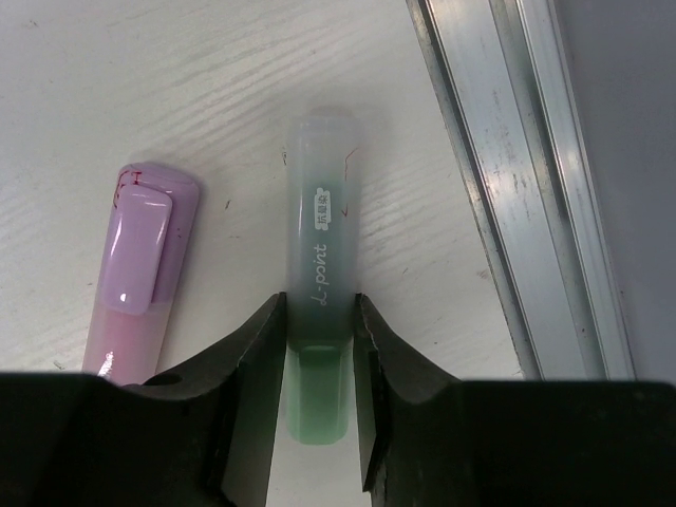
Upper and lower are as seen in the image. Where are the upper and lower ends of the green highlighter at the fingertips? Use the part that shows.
327,116 and 314,444
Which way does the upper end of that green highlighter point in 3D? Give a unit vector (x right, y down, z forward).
(0.05, -0.98, -0.19)
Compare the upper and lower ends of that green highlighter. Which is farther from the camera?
Lower.
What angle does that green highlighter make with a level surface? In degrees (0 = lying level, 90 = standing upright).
7 degrees.
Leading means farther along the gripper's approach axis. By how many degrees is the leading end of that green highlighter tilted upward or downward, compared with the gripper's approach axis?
Up by 51 degrees.
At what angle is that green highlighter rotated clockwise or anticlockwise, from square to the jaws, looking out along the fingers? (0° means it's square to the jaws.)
Clockwise by 3 degrees.
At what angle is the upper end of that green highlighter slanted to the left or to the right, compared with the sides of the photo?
Right by 2 degrees.
